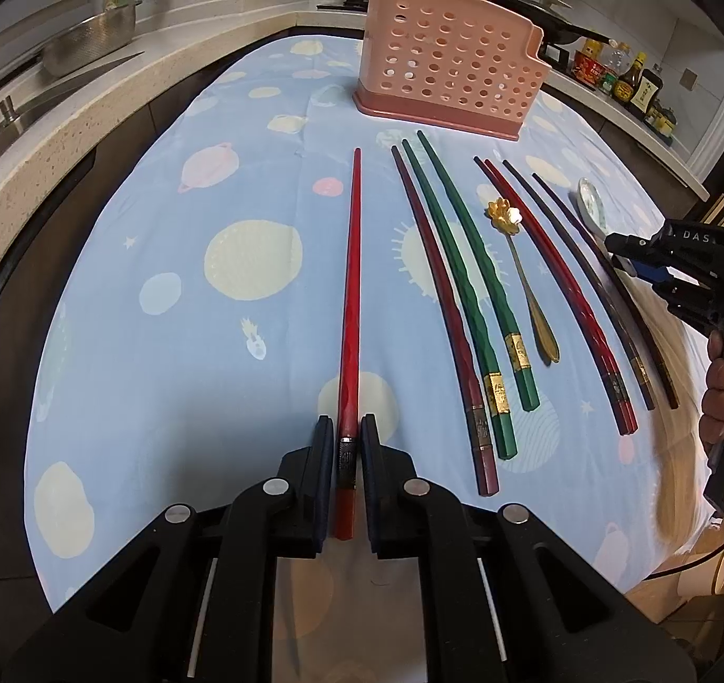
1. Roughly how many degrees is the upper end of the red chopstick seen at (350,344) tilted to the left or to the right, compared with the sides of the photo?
2 deg right
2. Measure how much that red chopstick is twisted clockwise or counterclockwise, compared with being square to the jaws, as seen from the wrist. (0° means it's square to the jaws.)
3 deg CW
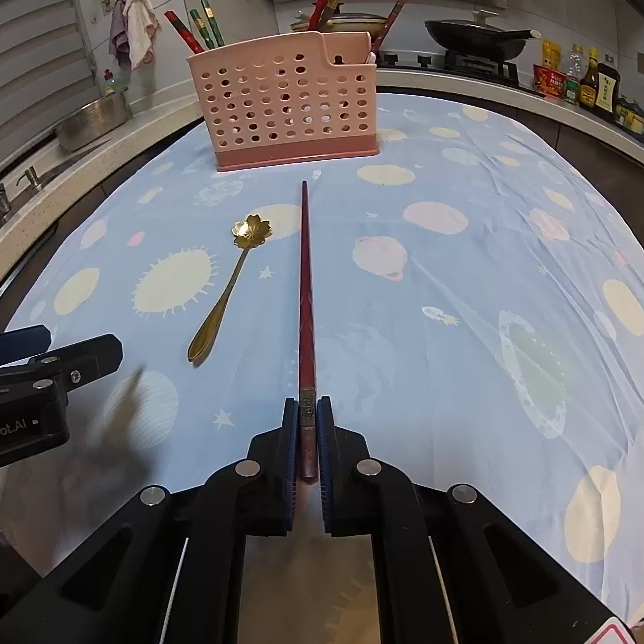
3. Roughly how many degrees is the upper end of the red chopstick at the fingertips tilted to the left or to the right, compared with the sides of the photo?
1 deg left
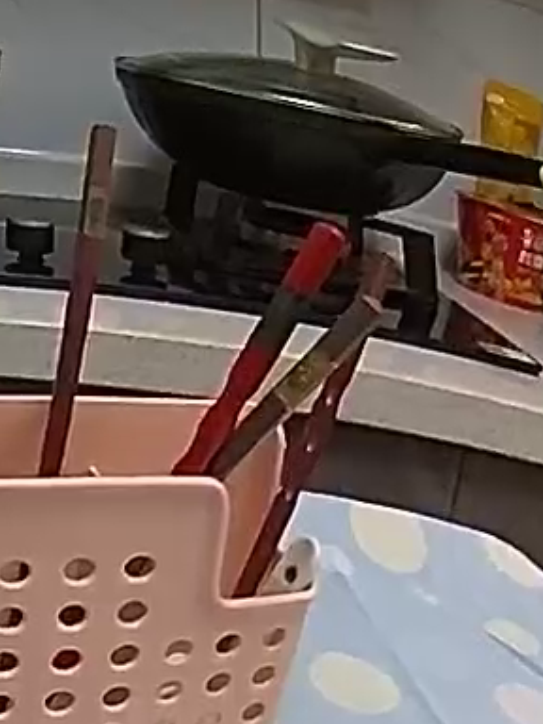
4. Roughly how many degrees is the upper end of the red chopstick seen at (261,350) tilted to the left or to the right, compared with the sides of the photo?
31 deg right
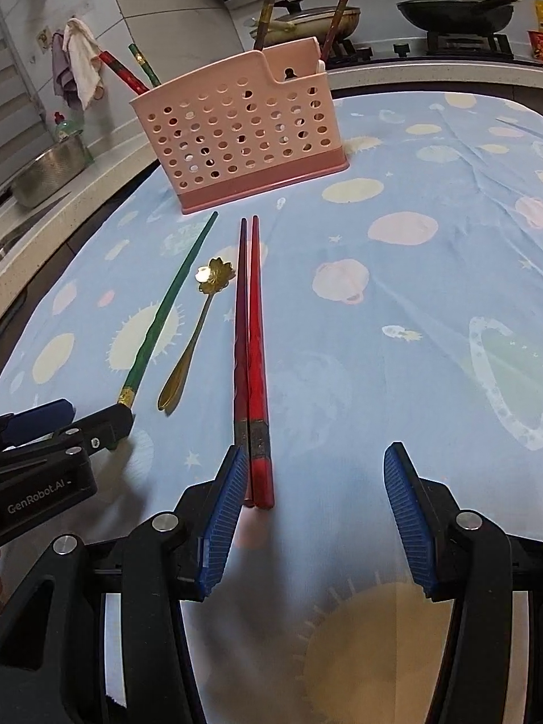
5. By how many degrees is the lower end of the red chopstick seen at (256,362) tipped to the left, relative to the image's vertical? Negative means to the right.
-1
